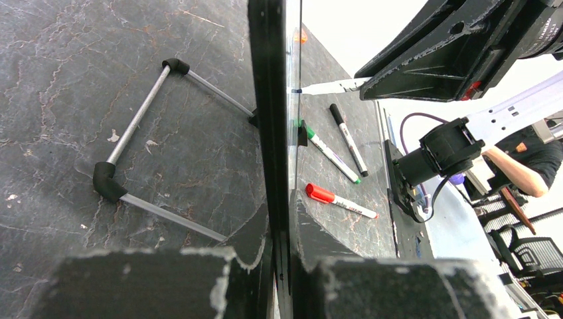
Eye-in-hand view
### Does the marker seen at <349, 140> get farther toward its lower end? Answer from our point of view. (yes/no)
No.

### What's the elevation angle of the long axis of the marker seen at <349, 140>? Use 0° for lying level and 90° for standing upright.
0 degrees.

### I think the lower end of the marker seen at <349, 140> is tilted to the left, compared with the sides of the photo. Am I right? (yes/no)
No.

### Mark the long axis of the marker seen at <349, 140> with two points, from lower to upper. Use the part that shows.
<366, 176> and <331, 104>

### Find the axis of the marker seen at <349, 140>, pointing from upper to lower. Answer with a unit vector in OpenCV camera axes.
(0.31, 0.86, -0.41)

